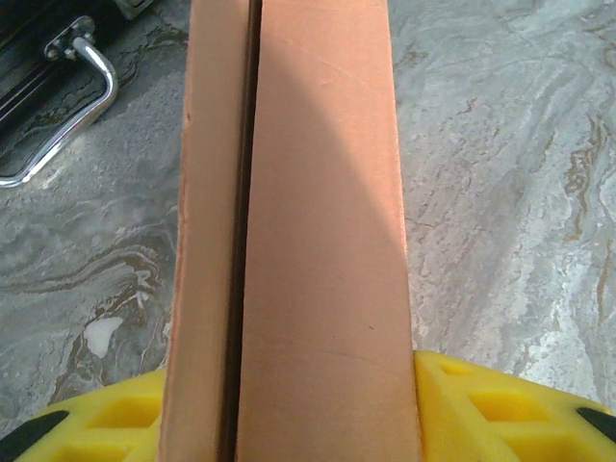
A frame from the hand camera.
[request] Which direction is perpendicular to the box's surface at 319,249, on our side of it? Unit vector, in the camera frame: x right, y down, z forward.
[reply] [0.09, -0.34, -0.93]
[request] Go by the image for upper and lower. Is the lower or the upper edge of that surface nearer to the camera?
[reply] lower
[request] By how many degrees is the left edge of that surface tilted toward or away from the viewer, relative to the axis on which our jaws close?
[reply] toward by 7 deg
